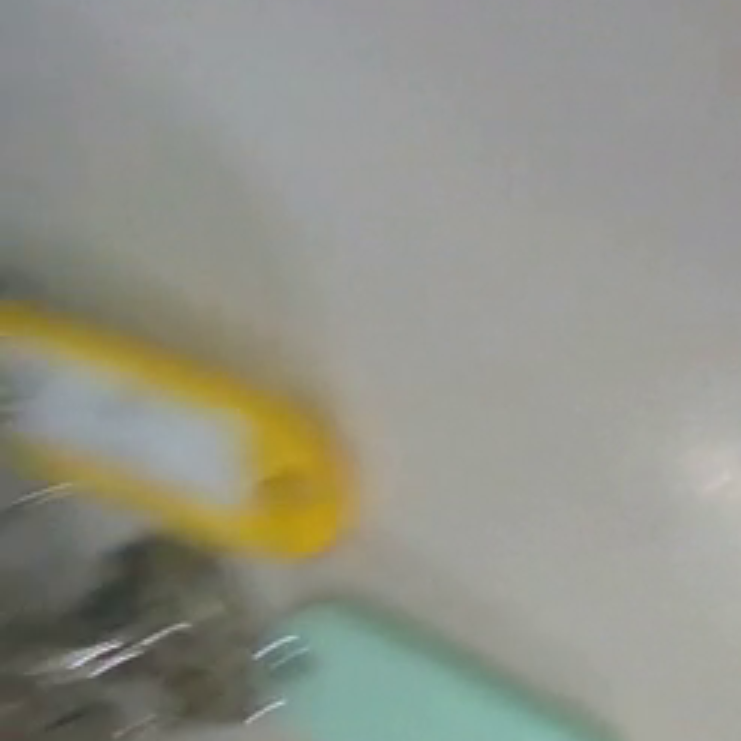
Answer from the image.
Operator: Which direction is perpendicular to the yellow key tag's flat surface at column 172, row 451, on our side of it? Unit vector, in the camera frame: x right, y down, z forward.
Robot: x=-0.59, y=0.27, z=-0.76
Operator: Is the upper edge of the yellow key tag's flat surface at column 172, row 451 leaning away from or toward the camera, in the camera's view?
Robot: toward
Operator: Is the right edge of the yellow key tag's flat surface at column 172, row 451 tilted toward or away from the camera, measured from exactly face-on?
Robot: toward
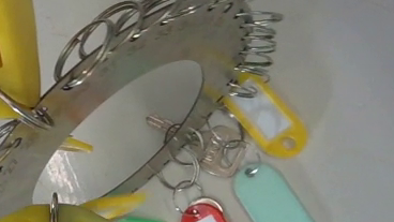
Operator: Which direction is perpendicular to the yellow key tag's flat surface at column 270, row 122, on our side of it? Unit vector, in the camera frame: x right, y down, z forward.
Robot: x=-0.07, y=-0.15, z=-0.99
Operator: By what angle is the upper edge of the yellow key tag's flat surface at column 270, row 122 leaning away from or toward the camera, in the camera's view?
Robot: 7 degrees away
